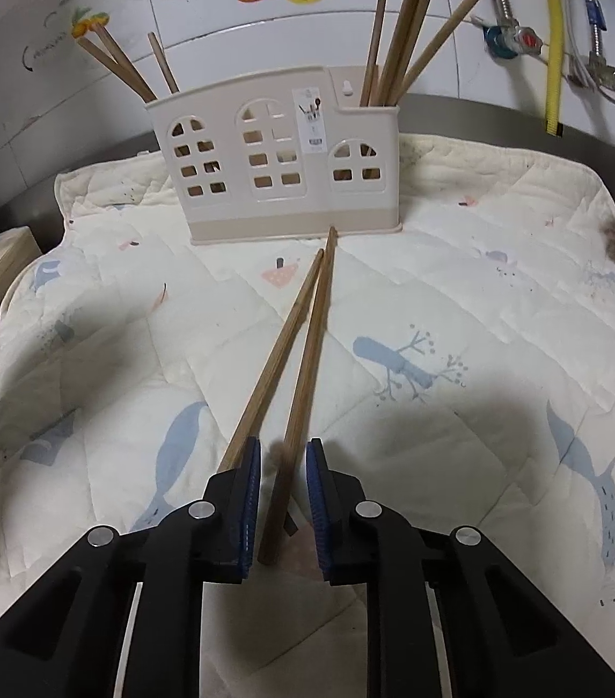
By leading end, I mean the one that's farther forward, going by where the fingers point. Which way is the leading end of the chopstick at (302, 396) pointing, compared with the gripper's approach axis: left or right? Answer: Right
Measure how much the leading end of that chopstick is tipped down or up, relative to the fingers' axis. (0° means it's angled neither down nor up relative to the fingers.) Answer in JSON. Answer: {"direction": "up", "degrees": 37}
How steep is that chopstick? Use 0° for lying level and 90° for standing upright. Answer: 1 deg
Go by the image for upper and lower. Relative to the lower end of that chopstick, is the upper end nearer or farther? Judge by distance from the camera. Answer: Farther
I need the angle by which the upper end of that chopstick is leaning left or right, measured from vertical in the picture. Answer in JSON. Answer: {"direction": "right", "degrees": 12}
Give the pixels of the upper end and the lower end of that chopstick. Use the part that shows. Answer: (334, 227) and (265, 564)
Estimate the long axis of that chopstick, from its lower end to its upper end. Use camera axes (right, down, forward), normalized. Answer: x=0.15, y=-0.73, z=0.66
